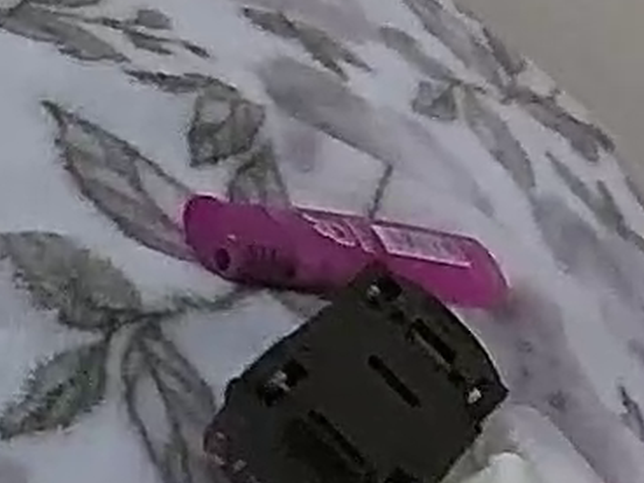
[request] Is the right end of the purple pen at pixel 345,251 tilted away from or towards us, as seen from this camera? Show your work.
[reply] Ends: right 508,274; left 181,240
Axis, left to right (right, down, forward): (0.77, 0.03, 0.64)
Result: away
